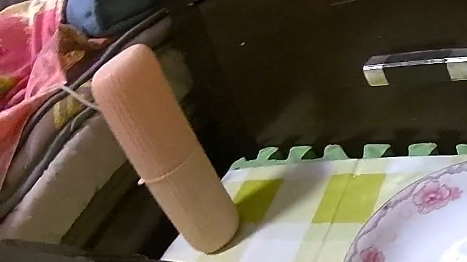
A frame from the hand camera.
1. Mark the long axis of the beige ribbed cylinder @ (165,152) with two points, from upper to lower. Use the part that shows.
(115,55) and (224,245)
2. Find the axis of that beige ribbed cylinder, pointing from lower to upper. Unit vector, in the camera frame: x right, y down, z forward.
x=-0.43, y=-0.81, z=-0.40
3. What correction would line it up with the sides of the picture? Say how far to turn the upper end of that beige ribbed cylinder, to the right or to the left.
Turn it 30 degrees right
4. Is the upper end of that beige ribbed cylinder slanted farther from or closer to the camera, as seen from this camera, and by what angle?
23 degrees closer
